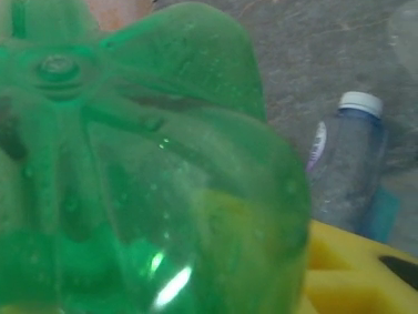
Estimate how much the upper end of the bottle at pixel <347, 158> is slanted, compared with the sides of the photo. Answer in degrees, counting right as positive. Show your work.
Ends: upper <361, 92>; lower <333, 225>
Result: 12
